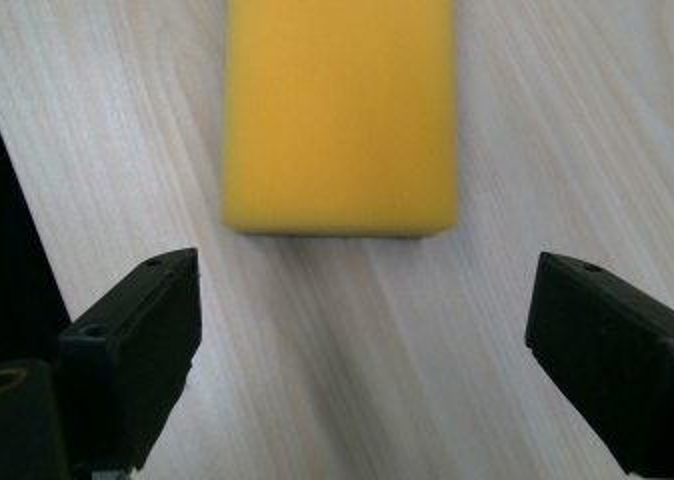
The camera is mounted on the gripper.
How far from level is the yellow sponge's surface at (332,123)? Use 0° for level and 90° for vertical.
1°
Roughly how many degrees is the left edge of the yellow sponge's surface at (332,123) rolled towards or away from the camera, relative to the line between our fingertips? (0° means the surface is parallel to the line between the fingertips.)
Towards by 2°
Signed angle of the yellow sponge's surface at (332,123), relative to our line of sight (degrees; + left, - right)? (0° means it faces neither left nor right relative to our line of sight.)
-4
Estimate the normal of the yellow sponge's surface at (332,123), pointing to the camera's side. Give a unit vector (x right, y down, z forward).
x=0.08, y=-0.05, z=-1.00
